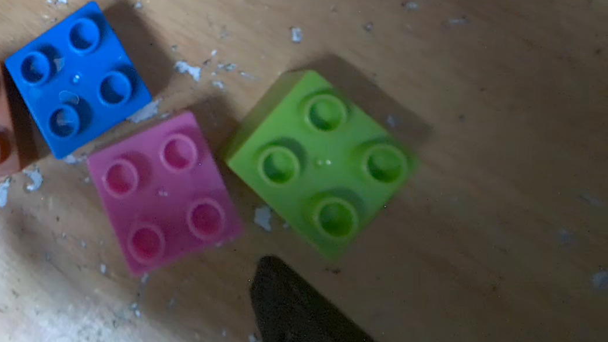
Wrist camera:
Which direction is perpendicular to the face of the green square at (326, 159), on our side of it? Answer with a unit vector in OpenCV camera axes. (0.34, 0.10, -0.94)
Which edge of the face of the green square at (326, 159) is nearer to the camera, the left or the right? Left.
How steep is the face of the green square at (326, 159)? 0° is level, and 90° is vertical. 3°.
